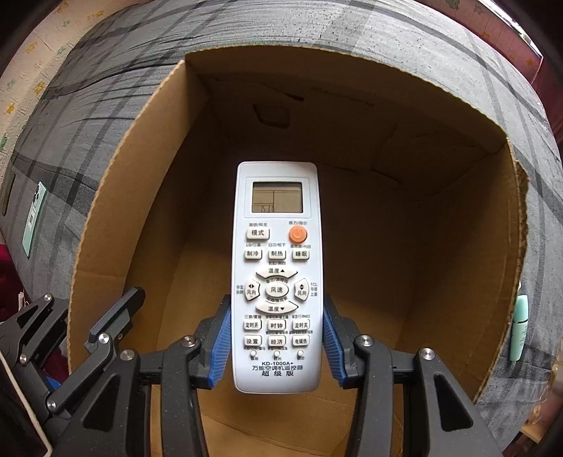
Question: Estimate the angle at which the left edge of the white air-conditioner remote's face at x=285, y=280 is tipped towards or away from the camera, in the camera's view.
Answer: Towards by 2°.

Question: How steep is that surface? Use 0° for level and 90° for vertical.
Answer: 8°.

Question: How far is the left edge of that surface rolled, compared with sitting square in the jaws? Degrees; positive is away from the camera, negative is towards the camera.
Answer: 0

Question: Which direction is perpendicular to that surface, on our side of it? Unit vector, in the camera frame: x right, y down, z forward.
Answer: [0.02, -0.26, -0.96]

